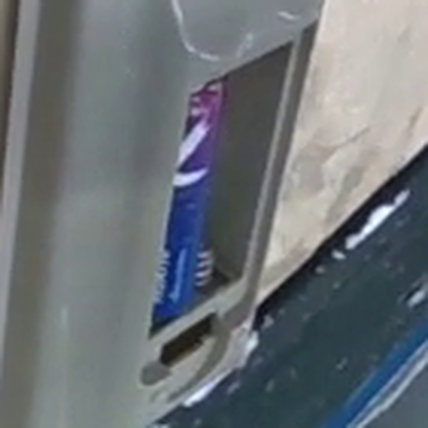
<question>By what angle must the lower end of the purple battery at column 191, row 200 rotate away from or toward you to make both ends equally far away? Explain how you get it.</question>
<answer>Ends: lower column 176, row 325; upper column 206, row 81
Axis, upper to lower (right, down, forward): x=-0.09, y=0.70, z=0.71
Result: turn it toward me by 45°</answer>
